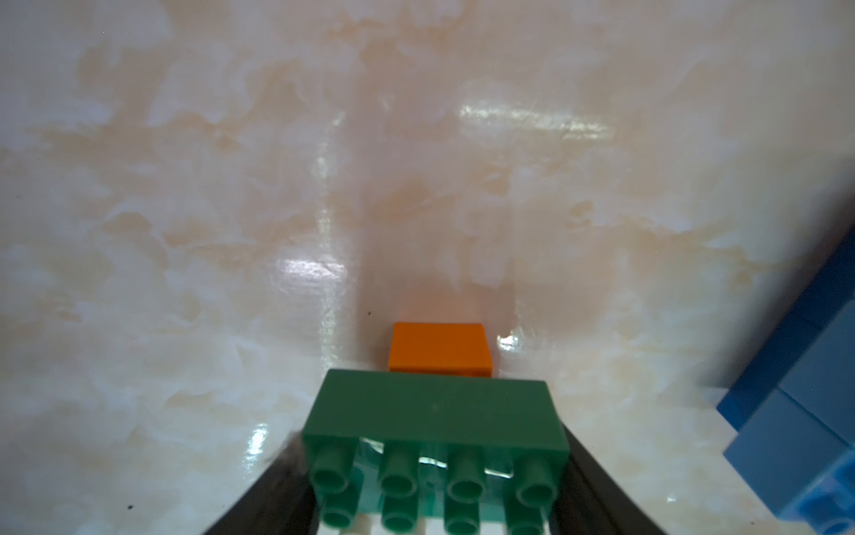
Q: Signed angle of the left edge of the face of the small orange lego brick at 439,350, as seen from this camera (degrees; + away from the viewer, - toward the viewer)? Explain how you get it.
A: Normal (right, down, forward): (0.03, -0.92, -0.39)
Result: -5
